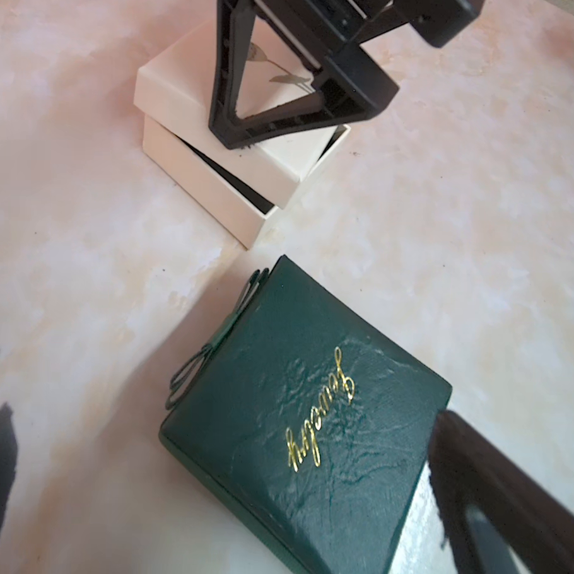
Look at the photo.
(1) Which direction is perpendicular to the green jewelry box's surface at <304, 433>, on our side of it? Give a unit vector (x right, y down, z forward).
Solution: (0.30, -0.35, -0.89)
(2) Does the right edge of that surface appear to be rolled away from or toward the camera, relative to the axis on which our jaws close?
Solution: Away from the camera
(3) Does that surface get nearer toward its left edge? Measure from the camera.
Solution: Yes
